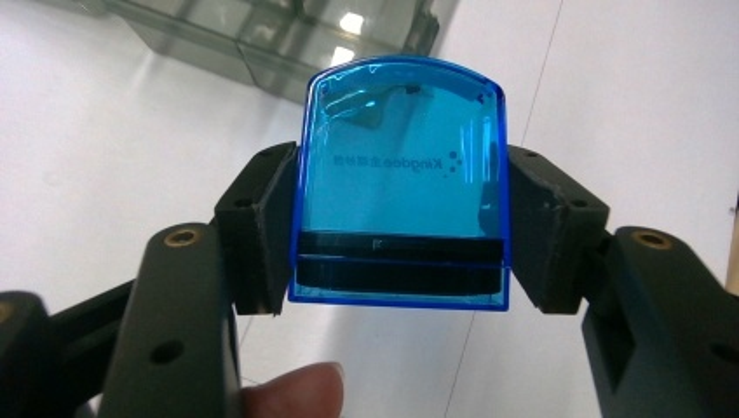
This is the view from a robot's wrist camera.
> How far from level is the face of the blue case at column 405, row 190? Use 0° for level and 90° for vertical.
3 degrees
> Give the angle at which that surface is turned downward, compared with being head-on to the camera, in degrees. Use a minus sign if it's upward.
-14
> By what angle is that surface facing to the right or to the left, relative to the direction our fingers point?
1 degree left
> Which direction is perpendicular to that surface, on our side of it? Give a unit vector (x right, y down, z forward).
x=-0.01, y=-0.20, z=-0.98
